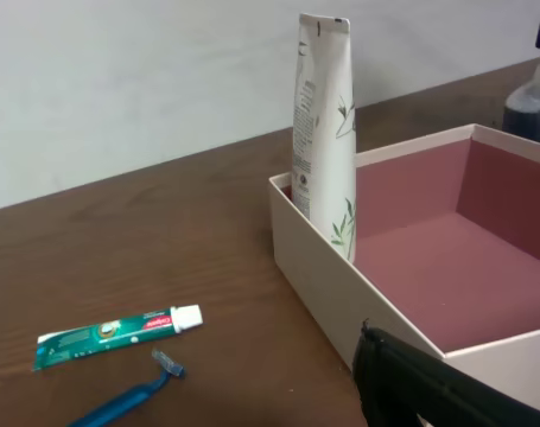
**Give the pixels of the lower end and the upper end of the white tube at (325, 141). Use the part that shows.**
(329, 261) and (320, 10)

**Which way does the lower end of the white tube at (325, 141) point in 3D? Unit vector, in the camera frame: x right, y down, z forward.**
(0.09, 0.89, 0.45)

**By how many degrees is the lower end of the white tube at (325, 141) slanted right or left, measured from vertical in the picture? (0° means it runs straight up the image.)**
2 deg right

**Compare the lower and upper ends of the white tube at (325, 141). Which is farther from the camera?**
the lower end

